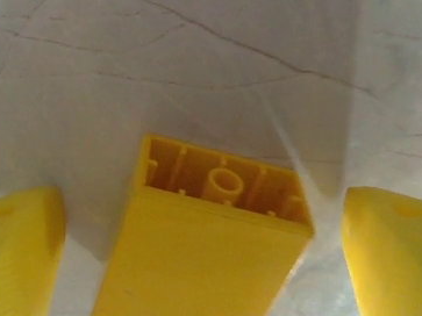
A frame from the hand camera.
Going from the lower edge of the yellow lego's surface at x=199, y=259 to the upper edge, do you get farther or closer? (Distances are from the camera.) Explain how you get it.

Normal (right, down, forward): x=-0.04, y=0.65, z=-0.76
Result: closer

